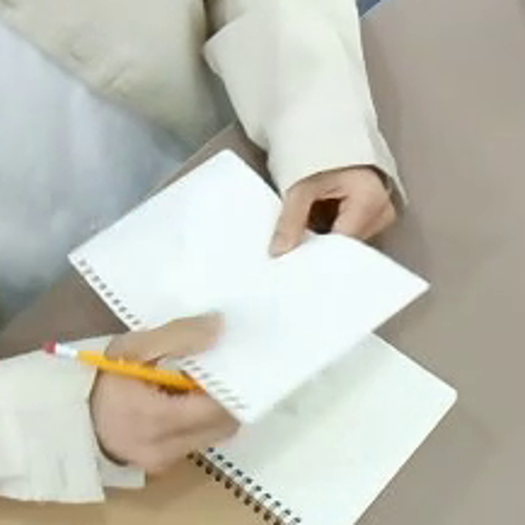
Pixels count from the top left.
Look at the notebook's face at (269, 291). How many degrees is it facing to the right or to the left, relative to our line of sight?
10 degrees left
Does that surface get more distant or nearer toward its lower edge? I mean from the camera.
nearer
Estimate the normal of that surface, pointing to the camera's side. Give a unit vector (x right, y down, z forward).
(-0.15, -0.64, -0.75)
